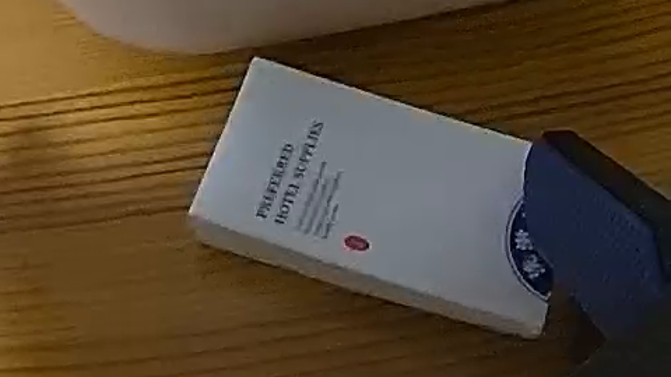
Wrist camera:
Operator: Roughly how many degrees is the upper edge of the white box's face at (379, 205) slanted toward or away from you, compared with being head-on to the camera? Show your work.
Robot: Normal (right, down, forward): (0.02, -0.35, -0.94)
Result: Away by 20 deg
